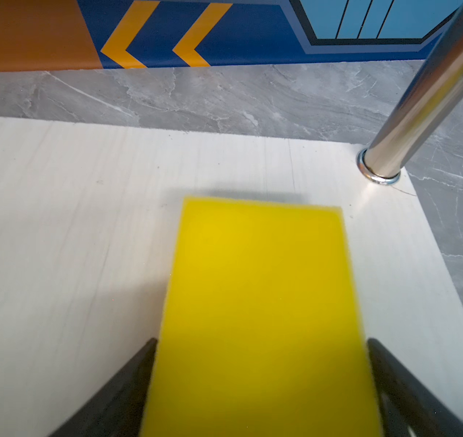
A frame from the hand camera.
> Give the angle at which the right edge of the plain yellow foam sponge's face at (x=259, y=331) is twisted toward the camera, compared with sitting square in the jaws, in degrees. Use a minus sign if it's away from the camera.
-7
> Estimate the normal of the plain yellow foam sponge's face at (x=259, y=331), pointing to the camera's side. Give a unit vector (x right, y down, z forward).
x=0.02, y=-0.51, z=-0.86
